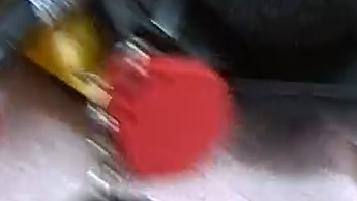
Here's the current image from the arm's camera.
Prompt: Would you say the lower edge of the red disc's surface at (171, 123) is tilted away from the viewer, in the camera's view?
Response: yes

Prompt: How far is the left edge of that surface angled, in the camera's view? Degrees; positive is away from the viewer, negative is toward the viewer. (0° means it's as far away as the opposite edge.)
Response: -20

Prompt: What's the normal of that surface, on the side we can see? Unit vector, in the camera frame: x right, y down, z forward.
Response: x=0.33, y=0.32, z=-0.89

